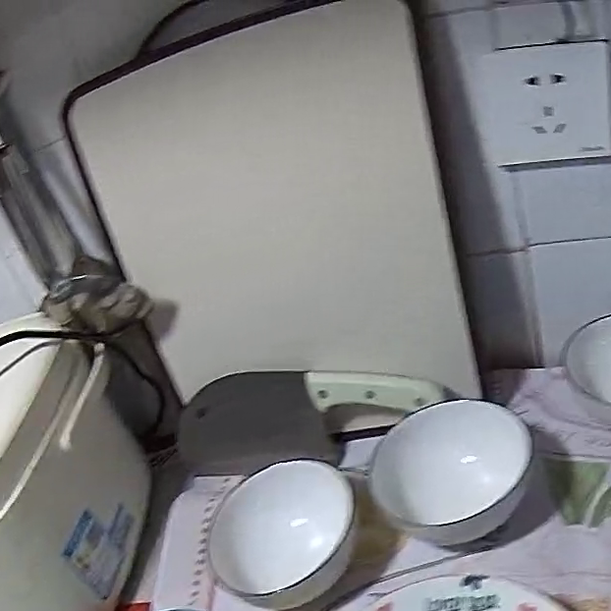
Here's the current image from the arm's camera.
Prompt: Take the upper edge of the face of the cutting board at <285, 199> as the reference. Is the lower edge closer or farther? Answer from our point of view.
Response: Farther

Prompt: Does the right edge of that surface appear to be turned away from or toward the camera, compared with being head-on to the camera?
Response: Toward the camera

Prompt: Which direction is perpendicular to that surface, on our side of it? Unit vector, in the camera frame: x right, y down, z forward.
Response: [-0.25, 0.47, -0.85]

